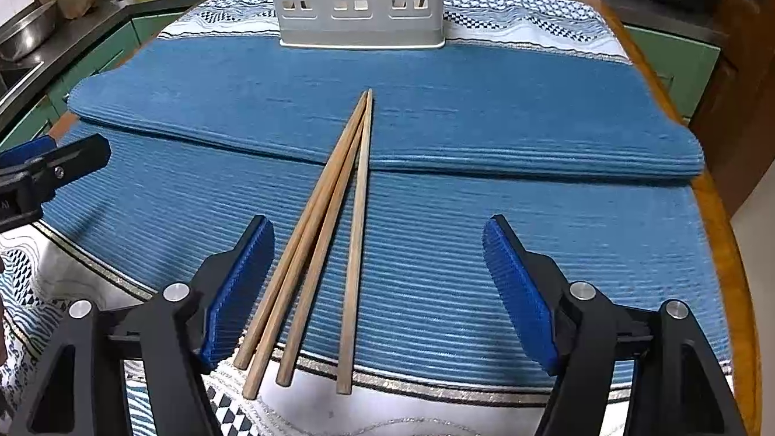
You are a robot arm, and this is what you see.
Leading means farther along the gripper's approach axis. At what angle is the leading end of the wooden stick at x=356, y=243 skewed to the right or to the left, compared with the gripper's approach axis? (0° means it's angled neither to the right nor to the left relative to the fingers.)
3 deg right
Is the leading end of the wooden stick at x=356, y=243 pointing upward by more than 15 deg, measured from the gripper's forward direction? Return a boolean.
true
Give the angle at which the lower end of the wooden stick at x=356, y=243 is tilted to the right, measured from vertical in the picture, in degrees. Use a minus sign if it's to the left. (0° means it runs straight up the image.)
-5
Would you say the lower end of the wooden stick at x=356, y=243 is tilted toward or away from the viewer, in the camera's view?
toward
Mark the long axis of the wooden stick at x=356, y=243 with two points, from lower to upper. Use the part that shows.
x=343, y=394 and x=370, y=90
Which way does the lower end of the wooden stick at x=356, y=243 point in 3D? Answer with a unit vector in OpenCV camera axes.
[-0.03, 0.85, -0.52]
